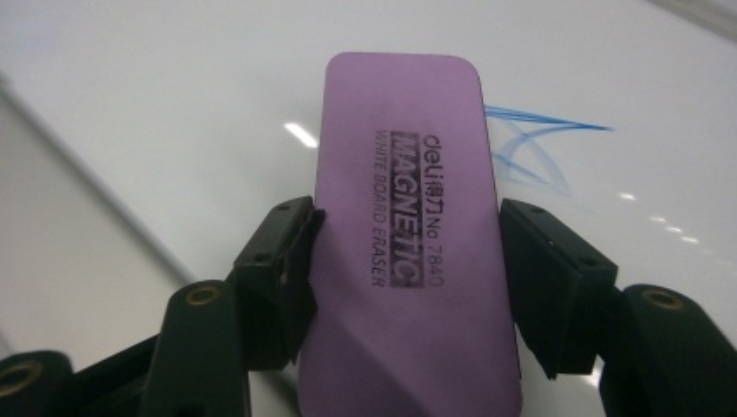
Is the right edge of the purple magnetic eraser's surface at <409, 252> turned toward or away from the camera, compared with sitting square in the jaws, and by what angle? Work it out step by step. Normal (right, down, forward): [0.01, -0.38, -0.93]
Line between the fingertips: [1.00, 0.01, 0.01]
Result: 0°.
